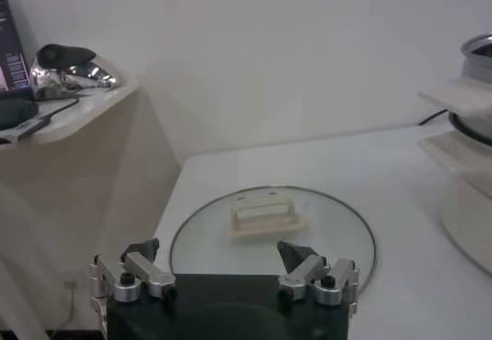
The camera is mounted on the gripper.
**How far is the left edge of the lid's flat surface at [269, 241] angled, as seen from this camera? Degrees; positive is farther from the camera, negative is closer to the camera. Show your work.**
Normal (right, down, forward): x=-0.13, y=-0.87, z=-0.48
Result: 7

